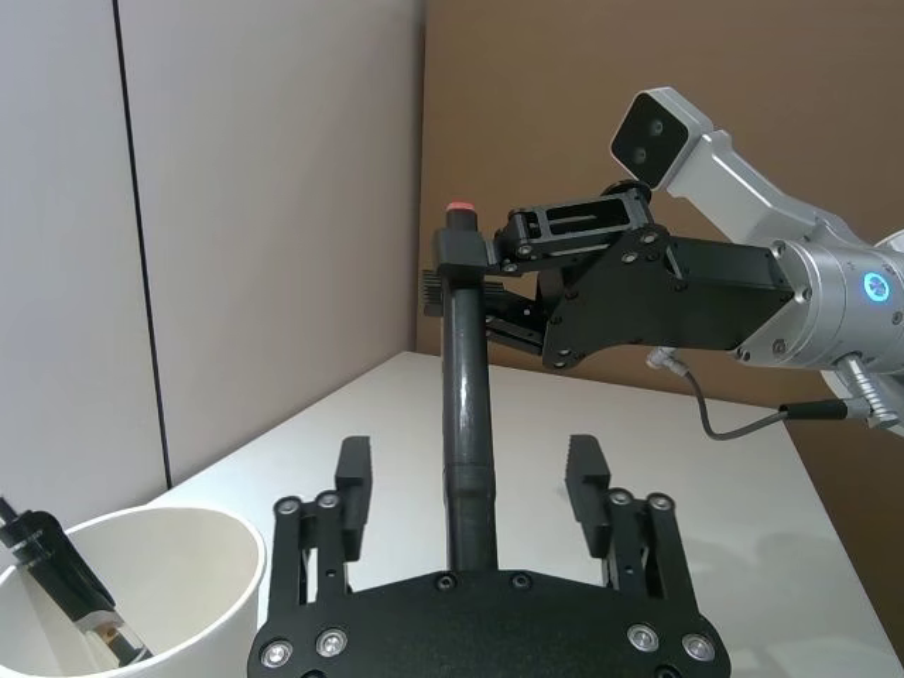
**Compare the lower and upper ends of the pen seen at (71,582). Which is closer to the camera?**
Upper.

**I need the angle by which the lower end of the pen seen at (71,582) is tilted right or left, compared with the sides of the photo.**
37° right.

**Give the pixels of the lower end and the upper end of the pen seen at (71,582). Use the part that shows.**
(136,669) and (4,494)

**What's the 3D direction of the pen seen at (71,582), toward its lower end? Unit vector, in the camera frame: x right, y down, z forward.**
(0.47, 0.87, 0.18)

